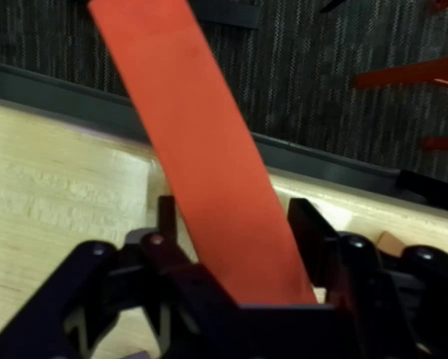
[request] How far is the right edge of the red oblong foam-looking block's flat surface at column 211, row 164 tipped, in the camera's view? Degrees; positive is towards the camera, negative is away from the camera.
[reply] -8
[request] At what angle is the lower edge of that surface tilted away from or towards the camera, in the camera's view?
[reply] towards by 5°
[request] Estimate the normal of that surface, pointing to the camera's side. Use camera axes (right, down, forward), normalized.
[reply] (0.17, -0.05, -0.98)
